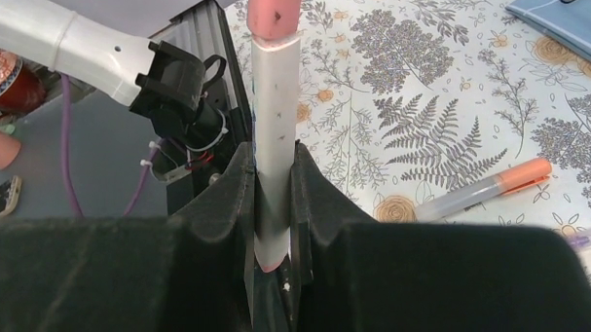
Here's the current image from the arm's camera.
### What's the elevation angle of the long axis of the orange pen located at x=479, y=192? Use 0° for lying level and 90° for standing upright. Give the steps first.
Ends: right x=551, y=165; left x=415, y=216
Axis, left to right (right, down, forward): [0.90, -0.38, -0.22]
Up: [-0.39, -0.42, -0.82]
Result: 1 deg

